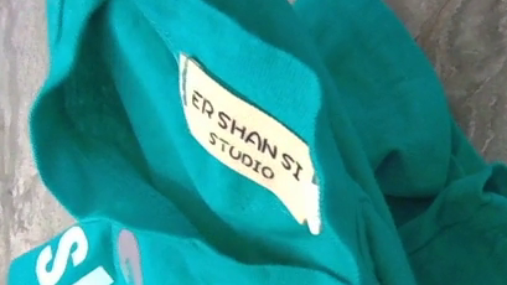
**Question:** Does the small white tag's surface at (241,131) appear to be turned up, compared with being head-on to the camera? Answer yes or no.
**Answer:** No

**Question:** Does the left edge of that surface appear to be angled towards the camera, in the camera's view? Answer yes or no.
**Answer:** No

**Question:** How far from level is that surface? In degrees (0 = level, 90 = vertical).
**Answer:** 33 degrees

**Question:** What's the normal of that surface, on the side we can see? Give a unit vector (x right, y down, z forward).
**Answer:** (-0.76, 0.24, -0.61)

